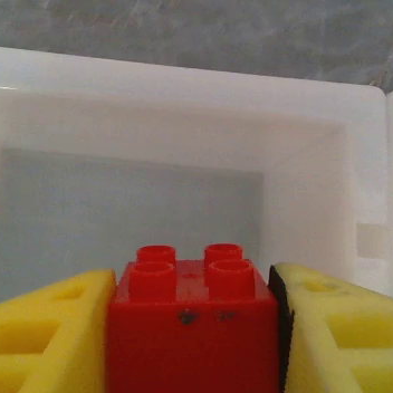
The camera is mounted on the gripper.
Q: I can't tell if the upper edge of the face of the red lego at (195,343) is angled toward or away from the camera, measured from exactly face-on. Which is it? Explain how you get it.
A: Normal (right, down, forward): (0.05, 0.10, -0.99)
Result: Toward
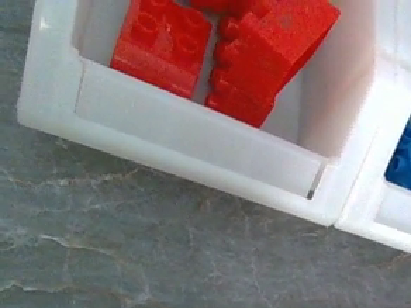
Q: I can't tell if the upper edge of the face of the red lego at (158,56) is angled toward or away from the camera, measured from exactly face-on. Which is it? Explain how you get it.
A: Normal (right, down, forward): (0.23, -0.31, -0.92)
Result: Away
